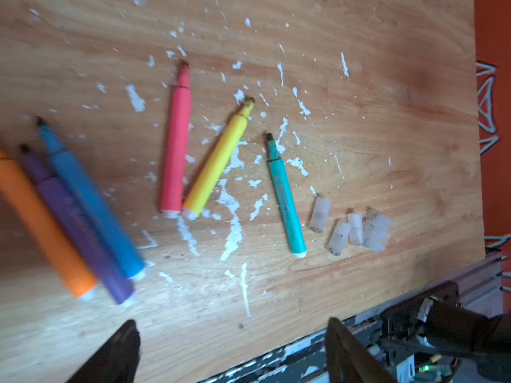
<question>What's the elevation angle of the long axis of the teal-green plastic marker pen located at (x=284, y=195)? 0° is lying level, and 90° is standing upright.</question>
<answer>1°</answer>
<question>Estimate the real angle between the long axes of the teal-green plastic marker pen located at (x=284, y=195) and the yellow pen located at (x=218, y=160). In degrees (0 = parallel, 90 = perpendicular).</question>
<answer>50°</answer>
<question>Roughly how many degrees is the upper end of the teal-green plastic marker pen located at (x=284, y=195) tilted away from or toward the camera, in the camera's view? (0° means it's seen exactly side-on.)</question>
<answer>11° toward</answer>
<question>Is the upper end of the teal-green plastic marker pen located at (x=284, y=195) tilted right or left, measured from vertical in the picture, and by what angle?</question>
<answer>15° left</answer>
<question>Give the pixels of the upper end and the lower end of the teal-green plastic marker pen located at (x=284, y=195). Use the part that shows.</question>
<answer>(x=268, y=133) and (x=301, y=257)</answer>
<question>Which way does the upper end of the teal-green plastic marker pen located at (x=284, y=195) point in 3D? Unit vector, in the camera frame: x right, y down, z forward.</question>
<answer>x=-0.28, y=-0.95, z=-0.13</answer>
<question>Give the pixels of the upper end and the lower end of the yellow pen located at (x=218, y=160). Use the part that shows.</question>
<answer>(x=253, y=98) and (x=186, y=218)</answer>
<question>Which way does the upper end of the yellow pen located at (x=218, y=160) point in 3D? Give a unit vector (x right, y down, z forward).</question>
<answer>x=0.45, y=-0.84, z=0.29</answer>
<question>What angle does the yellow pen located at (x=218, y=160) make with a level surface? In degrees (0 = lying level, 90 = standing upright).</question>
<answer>1°</answer>
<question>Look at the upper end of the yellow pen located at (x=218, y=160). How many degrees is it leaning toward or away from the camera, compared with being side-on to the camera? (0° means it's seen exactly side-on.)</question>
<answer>20° away</answer>
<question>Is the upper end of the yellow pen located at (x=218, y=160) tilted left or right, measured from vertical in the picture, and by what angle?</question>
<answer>29° right</answer>
